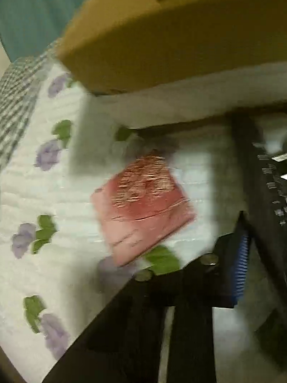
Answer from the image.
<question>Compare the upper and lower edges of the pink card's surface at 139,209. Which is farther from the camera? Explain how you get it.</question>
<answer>Normal (right, down, forward): x=-0.44, y=-0.38, z=-0.81
Result: upper</answer>
